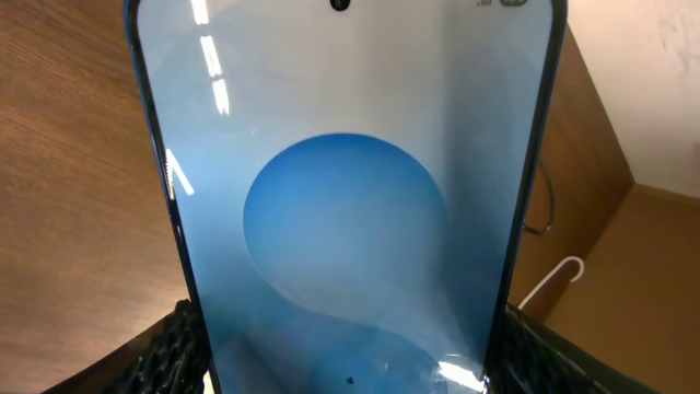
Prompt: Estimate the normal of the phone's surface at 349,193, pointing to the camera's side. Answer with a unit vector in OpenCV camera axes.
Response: [-0.01, 0.36, -0.93]

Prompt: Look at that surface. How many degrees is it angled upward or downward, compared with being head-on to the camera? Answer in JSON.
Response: {"direction": "down", "degrees": 21}

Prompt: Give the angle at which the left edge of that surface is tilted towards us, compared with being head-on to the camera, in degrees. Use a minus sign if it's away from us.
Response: -1

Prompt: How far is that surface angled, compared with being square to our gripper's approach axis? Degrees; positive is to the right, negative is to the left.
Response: 0

